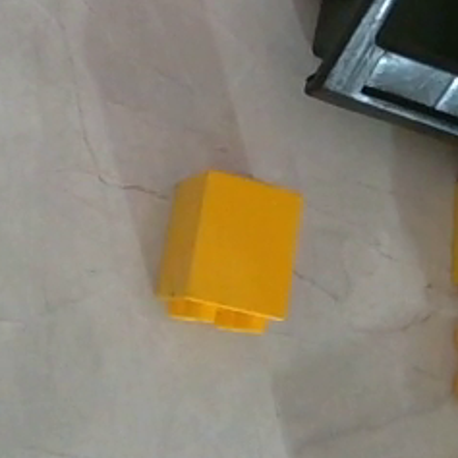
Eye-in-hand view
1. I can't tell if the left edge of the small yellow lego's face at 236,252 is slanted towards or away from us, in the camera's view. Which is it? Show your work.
Normal (right, down, forward): [0.35, -0.08, -0.93]
Result: towards us
